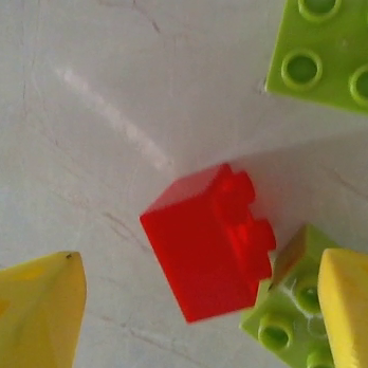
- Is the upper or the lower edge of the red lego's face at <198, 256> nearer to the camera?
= the upper edge
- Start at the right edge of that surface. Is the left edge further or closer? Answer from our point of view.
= further
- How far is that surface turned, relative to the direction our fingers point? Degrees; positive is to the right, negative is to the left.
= -14
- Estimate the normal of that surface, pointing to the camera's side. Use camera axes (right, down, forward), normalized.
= [-0.27, 0.26, -0.93]
